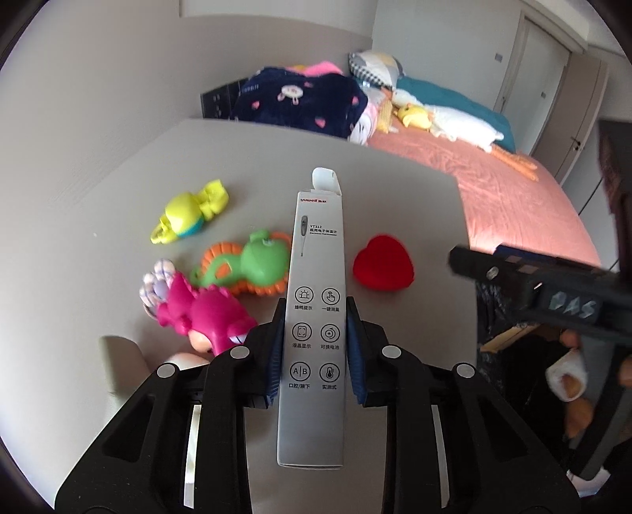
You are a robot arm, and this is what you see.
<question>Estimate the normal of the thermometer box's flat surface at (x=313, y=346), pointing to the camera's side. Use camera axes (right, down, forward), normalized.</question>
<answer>(0.08, -0.50, -0.86)</answer>
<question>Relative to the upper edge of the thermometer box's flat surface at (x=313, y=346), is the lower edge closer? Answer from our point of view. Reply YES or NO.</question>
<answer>YES</answer>
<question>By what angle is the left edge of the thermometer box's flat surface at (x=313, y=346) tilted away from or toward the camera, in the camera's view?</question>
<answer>toward by 4°</answer>
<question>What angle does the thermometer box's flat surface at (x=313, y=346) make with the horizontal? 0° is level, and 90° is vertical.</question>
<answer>7°</answer>
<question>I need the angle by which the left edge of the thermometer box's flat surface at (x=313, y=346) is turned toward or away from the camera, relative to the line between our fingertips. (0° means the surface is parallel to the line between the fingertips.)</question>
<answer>toward by 4°</answer>
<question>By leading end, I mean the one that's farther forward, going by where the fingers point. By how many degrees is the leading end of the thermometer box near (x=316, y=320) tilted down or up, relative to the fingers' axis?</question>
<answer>up by 43°</answer>
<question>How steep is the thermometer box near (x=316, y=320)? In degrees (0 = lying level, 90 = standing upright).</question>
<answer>7°</answer>
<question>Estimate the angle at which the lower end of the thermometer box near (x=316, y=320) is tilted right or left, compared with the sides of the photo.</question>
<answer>left by 2°</answer>
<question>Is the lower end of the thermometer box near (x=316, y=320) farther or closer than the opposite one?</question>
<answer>closer</answer>
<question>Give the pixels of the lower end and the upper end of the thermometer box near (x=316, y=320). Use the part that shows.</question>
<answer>(x=310, y=468) and (x=321, y=168)</answer>
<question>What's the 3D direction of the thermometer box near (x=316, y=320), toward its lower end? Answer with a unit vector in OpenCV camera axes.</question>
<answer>(-0.04, 0.86, -0.50)</answer>
